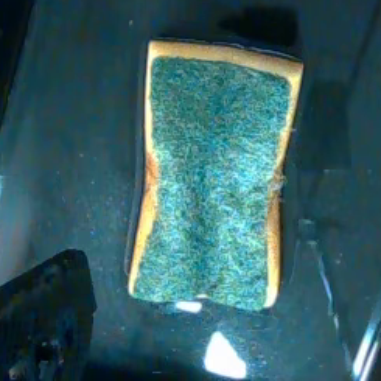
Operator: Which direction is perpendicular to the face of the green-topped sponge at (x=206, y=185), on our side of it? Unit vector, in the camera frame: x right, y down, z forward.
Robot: [-0.11, 0.35, -0.93]
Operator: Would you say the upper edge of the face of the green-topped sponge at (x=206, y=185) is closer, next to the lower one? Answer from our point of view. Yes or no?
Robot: Yes
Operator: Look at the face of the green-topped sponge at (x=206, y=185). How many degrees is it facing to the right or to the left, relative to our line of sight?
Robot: To the left by 5°
